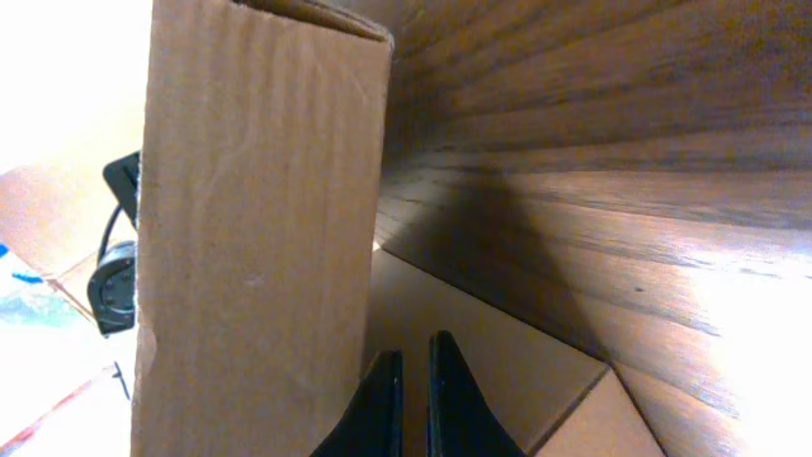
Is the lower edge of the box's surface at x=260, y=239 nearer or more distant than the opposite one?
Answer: more distant
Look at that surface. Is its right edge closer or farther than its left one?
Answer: farther
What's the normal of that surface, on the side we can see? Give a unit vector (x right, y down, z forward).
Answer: [0.47, 0.18, -0.86]
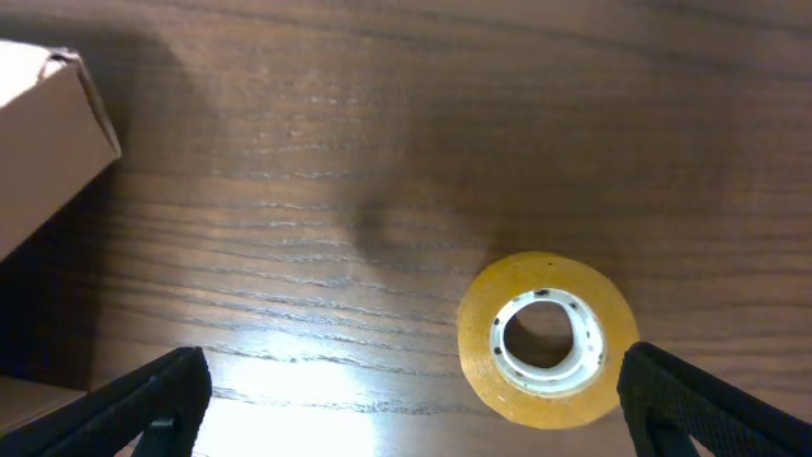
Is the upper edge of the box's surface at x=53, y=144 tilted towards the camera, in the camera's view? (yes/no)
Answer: yes
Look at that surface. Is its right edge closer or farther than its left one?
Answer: farther
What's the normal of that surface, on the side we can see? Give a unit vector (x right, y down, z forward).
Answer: [0.98, 0.19, -0.08]
